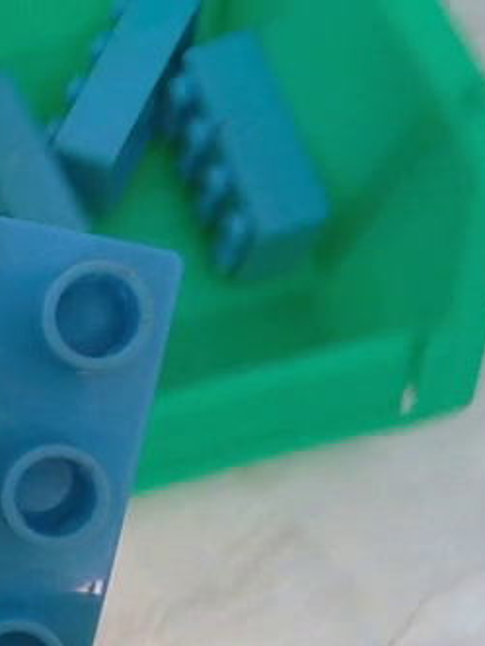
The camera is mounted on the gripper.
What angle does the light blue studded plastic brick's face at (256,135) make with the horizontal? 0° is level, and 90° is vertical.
2°
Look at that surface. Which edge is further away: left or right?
the right edge
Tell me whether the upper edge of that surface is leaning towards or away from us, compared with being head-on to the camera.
away from us
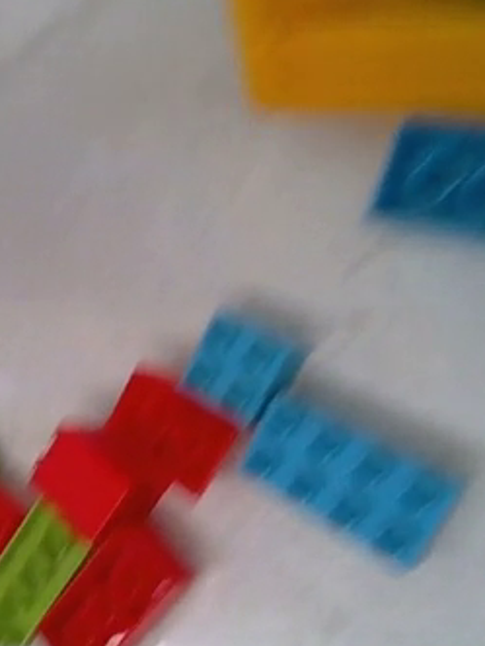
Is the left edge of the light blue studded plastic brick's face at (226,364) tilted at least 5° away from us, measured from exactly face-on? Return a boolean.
true
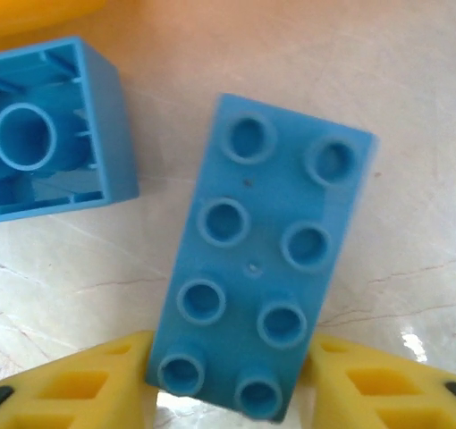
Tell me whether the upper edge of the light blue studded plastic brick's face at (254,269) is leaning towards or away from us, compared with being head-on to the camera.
towards us
